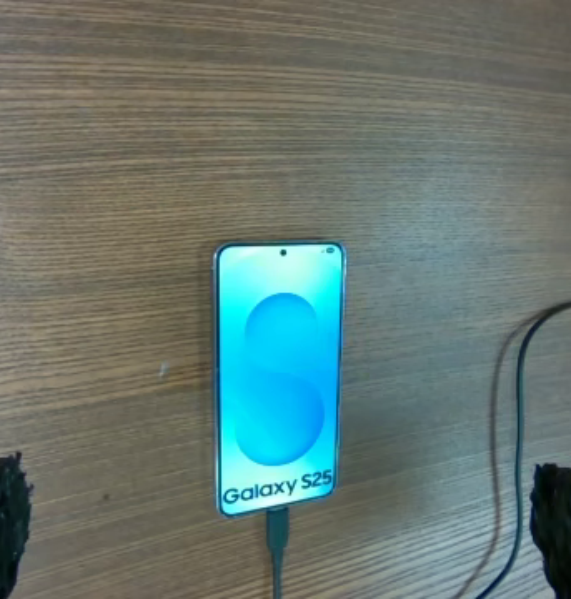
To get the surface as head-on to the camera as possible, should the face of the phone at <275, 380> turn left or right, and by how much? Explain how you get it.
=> Normal (right, down, forward): [0.38, 0.17, -0.91]
Result: turn it 22° left
